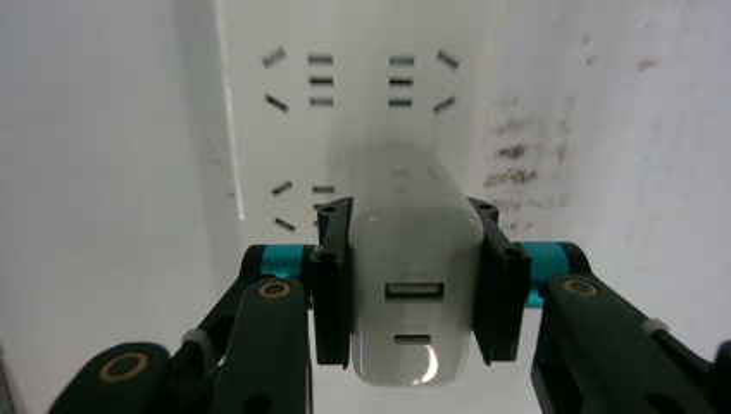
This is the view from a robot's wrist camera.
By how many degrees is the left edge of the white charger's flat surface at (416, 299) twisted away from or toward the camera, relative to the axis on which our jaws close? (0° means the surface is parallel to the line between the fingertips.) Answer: toward the camera by 1 deg
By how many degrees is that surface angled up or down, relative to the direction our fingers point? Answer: down by 2 deg
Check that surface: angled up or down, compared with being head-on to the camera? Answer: down
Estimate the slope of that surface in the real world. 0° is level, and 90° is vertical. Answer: 2 deg
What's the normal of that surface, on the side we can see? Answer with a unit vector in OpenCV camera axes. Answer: x=0.02, y=0.34, z=-0.94
